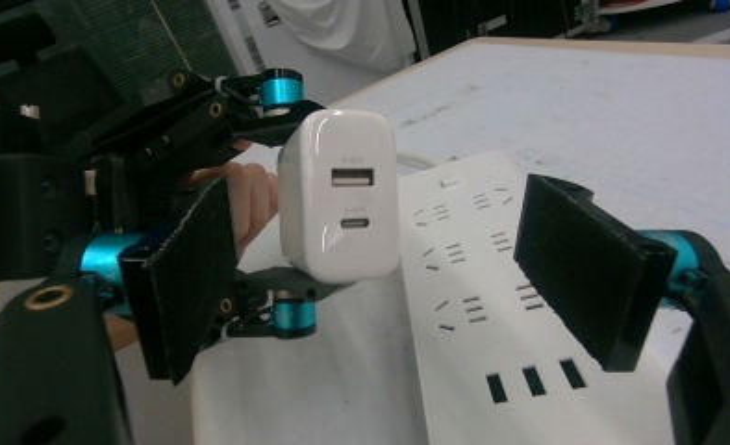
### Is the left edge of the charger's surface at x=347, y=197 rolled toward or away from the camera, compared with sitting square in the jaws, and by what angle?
Toward the camera by 14°

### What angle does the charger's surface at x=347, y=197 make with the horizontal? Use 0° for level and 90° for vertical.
64°

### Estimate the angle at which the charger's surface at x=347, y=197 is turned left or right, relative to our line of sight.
Right by 15°

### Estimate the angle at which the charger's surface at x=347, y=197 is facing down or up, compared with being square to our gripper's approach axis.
Up by 18°

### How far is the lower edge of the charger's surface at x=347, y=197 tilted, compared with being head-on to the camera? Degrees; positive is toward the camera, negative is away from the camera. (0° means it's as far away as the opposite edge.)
4

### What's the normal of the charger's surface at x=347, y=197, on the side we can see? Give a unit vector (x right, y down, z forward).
[0.30, 0.00, -0.96]

